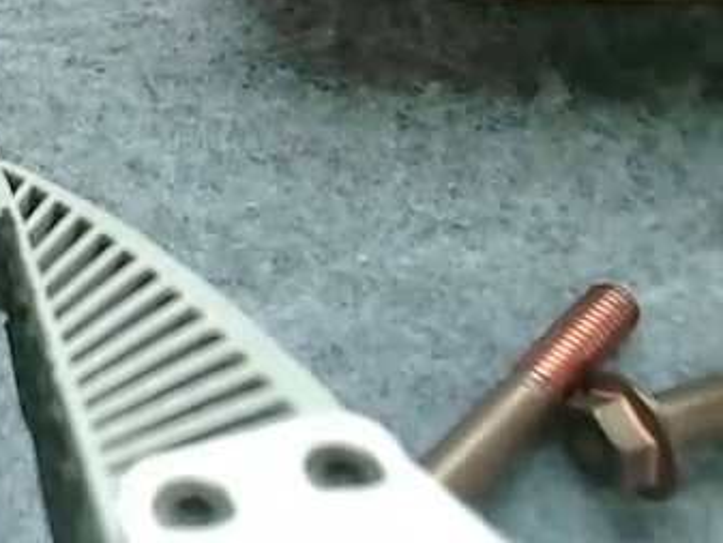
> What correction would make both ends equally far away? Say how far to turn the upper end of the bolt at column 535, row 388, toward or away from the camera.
turn it 27° toward the camera
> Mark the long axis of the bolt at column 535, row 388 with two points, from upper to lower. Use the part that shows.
column 627, row 290 and column 444, row 485
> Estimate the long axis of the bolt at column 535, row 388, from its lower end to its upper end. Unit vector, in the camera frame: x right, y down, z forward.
(0.66, -0.62, 0.42)
